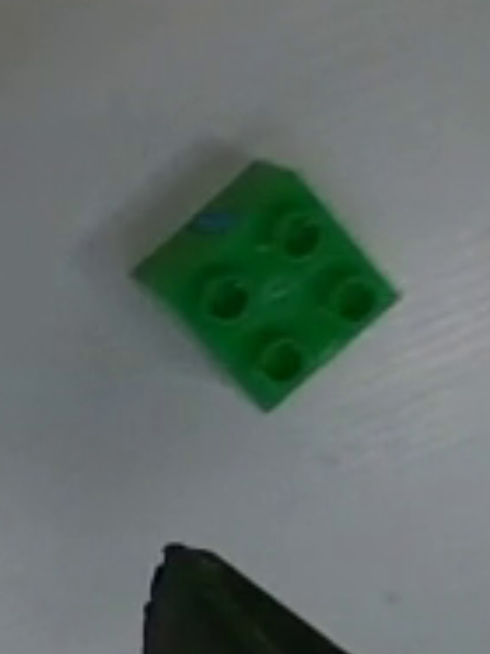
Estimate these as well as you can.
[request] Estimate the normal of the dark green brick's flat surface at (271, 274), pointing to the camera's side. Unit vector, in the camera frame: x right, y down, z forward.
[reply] [0.34, 0.19, -0.92]
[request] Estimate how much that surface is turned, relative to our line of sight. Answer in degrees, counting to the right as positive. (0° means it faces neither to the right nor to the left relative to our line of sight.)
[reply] 21
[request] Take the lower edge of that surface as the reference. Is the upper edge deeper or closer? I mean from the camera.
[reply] Closer.
